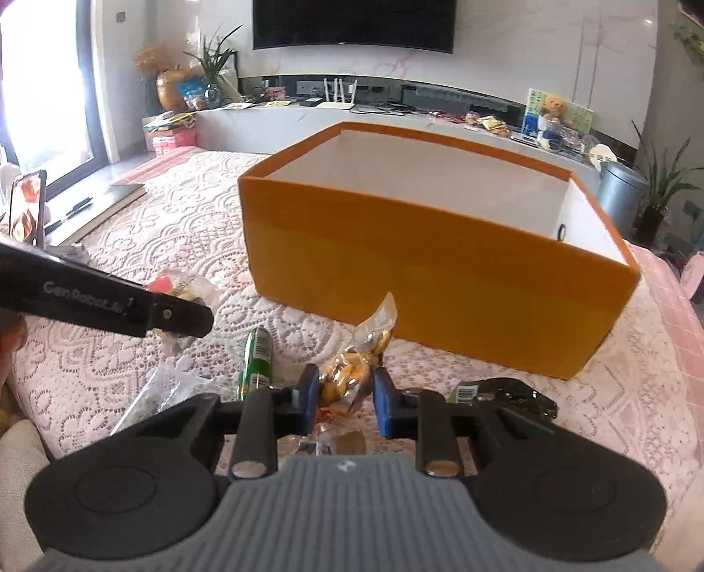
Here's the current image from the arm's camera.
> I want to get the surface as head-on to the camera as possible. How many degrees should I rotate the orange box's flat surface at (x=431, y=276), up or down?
turn it up by 36 deg
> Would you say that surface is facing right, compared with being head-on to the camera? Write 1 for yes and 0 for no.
0
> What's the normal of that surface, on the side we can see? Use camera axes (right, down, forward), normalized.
[-0.33, 0.60, -0.73]
